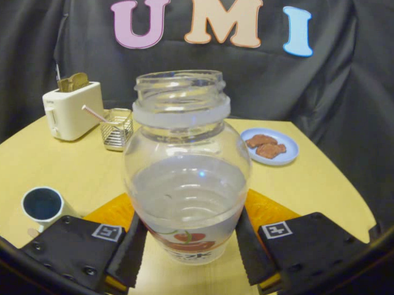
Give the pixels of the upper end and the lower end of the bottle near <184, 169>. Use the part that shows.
<180, 70> and <192, 265>
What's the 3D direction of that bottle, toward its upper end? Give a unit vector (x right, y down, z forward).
x=-0.04, y=-0.98, z=-0.18
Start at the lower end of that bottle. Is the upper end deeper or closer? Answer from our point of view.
Closer.
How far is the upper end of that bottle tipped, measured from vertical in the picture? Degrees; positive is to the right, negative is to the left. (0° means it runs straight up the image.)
-3
